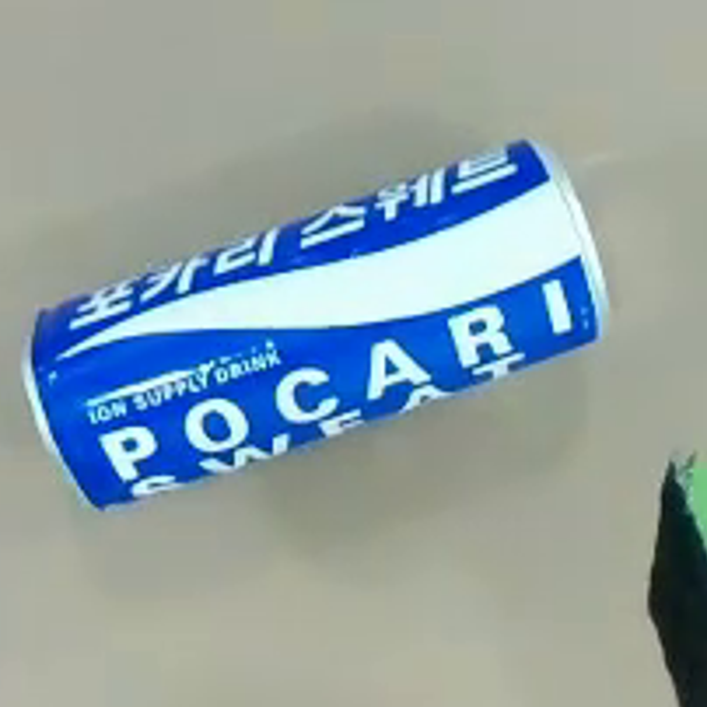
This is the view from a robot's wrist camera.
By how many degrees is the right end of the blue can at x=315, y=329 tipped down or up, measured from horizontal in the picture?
21 deg up

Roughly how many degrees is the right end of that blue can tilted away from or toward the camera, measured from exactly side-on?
3 deg toward

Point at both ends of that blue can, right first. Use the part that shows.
x=586, y=222 and x=41, y=430

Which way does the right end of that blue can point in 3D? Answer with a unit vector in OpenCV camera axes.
(0.93, -0.36, -0.04)

